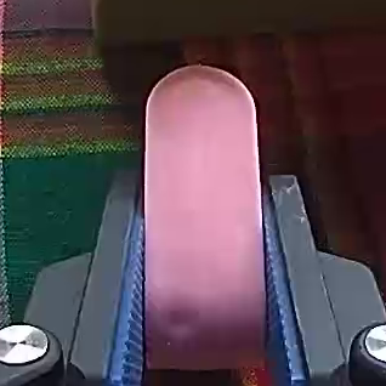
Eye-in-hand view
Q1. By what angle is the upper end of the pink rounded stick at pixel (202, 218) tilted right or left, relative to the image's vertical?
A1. 1° left.

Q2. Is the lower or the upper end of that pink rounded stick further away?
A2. Upper.

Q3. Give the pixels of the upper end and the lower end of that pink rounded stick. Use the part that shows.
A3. (199, 66) and (204, 369)

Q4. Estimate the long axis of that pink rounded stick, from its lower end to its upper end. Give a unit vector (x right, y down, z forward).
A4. (-0.01, -0.95, 0.30)

